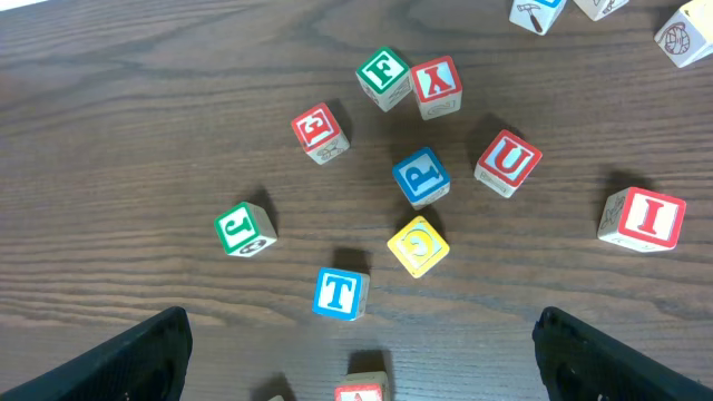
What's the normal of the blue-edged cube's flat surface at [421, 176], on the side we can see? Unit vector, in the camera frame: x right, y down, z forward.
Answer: (-0.23, -0.18, -0.96)
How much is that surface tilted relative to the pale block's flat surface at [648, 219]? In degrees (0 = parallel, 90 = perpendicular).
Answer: 1°
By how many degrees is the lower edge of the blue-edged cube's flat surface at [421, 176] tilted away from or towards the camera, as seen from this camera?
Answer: towards the camera by 14°
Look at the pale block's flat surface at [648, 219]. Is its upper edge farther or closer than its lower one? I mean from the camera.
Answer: farther
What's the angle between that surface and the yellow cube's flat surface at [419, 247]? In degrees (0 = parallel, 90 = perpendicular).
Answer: 2°
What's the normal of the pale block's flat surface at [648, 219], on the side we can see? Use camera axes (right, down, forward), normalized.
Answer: (-0.22, -0.20, -0.95)
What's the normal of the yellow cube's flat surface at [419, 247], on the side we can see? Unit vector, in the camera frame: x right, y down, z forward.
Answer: (-0.20, -0.18, -0.96)
